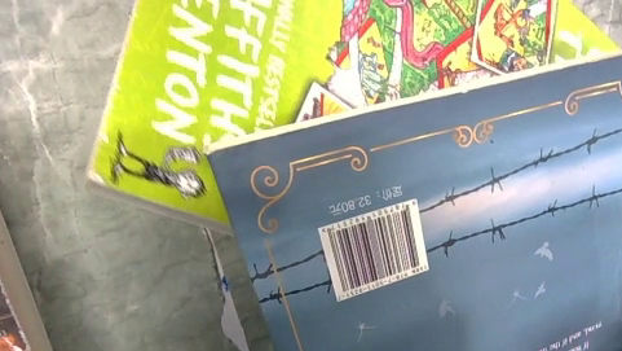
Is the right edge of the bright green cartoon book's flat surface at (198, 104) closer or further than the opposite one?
further

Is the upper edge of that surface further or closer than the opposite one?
further

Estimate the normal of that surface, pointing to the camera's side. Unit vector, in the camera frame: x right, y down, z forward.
x=0.41, y=-0.11, z=-0.91

